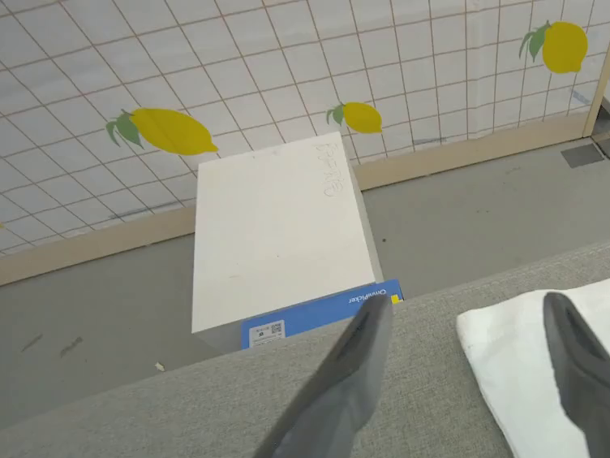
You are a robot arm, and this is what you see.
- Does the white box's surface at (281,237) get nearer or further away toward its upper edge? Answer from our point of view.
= further away
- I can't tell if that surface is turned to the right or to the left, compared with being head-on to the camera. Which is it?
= to the left
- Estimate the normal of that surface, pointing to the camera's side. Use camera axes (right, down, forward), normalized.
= (-0.33, -0.59, -0.74)
